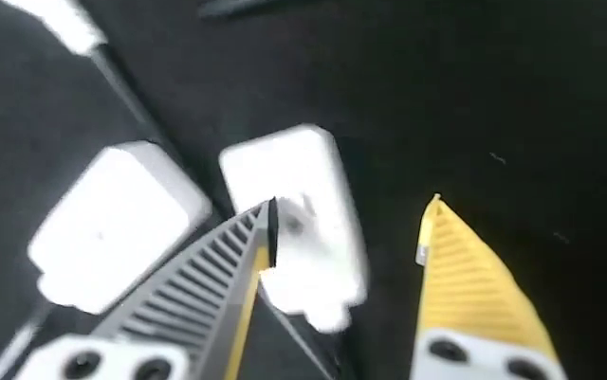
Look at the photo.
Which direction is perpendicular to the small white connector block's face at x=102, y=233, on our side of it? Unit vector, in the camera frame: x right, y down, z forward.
(-0.07, 0.27, -0.96)

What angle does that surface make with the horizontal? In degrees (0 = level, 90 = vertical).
5 deg

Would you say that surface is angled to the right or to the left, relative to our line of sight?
to the left

